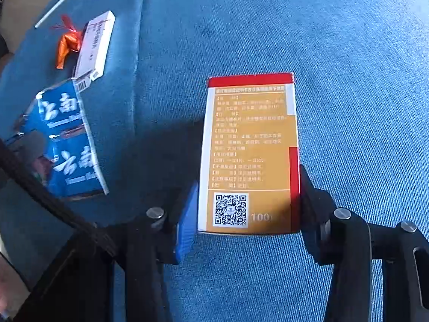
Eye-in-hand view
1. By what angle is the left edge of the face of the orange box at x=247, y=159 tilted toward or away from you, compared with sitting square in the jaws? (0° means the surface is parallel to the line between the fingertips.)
8 deg away
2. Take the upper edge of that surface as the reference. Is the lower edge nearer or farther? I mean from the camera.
nearer
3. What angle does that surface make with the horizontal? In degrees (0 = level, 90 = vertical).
3 deg
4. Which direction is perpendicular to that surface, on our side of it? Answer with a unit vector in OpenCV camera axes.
[-0.25, -0.25, -0.93]
